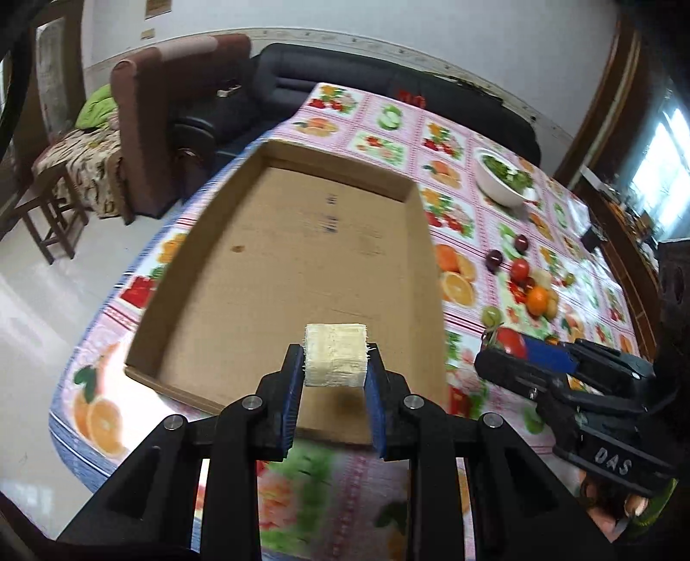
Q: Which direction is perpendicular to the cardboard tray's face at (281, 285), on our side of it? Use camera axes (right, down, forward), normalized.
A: [0.25, -0.58, -0.78]
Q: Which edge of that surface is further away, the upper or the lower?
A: Upper
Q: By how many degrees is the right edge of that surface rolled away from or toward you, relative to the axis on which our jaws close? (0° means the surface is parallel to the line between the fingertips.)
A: 11 degrees away
